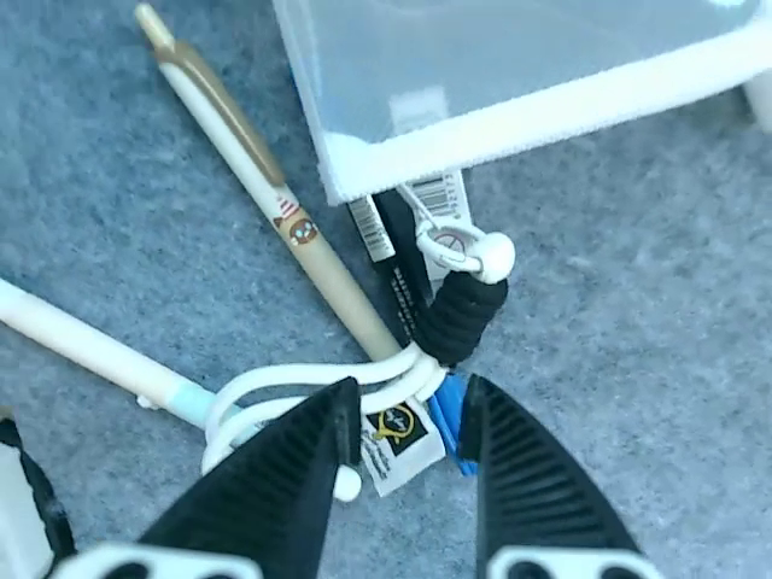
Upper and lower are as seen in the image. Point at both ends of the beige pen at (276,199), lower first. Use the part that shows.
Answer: (388,358) and (139,5)
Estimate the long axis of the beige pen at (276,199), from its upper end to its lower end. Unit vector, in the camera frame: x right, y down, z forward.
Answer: (0.55, 0.81, 0.21)
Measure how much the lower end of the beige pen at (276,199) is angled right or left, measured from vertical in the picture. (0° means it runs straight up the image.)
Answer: right by 35 deg
